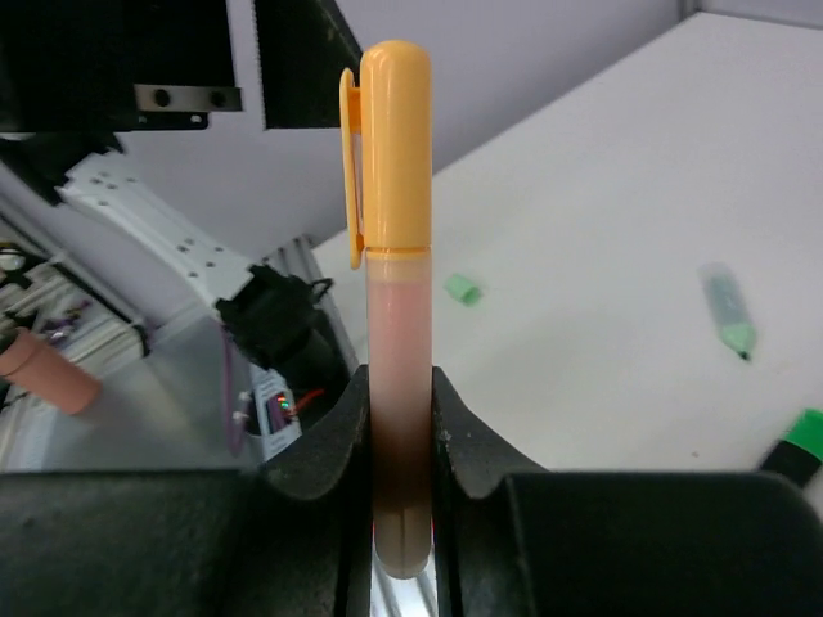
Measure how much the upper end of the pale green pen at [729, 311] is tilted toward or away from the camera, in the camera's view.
Away from the camera by 43 degrees
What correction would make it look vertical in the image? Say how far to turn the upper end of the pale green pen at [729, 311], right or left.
Turn it right by 20 degrees
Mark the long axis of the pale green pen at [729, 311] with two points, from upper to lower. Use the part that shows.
[712, 264] and [747, 360]
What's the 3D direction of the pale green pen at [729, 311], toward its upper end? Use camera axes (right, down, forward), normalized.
(0.18, -0.70, 0.69)
